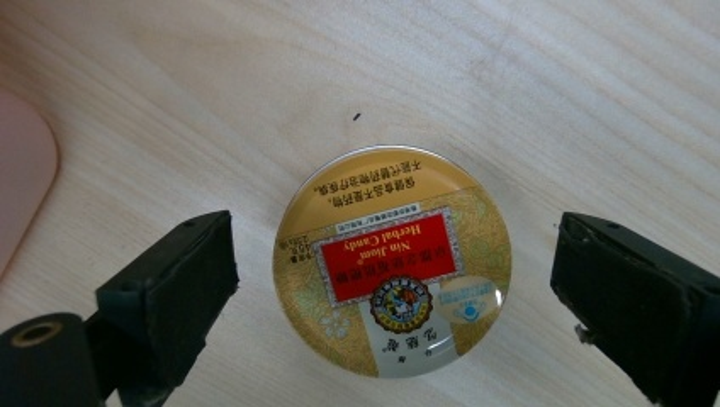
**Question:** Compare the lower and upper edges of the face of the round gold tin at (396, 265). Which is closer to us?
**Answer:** The upper edge

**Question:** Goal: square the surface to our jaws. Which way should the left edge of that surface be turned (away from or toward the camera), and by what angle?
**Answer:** Turn it toward the camera by 1°

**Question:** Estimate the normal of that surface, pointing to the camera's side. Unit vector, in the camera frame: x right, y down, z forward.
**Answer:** [0.00, 0.15, -0.99]

